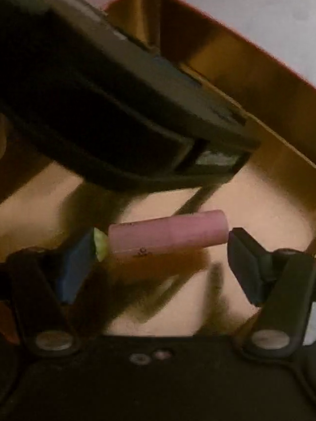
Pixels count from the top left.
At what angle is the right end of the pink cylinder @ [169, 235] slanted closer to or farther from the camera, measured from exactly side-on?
farther by 4°

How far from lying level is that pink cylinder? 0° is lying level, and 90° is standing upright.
1°

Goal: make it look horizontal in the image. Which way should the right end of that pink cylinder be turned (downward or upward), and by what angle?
turn it down by 9°

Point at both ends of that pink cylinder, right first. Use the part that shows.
[228, 224] and [109, 244]

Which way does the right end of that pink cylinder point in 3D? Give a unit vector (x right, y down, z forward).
x=0.99, y=-0.16, z=0.06

